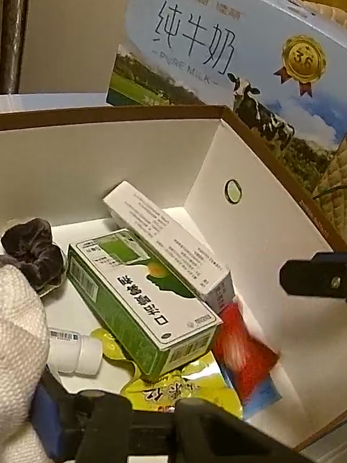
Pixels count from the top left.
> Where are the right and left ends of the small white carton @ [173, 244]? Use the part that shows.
[232, 300] and [111, 190]
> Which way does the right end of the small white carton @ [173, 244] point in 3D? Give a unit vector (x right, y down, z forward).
x=0.64, y=0.53, z=-0.55
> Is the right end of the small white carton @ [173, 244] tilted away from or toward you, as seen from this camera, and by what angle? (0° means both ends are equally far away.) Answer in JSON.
{"direction": "toward", "degrees": 34}
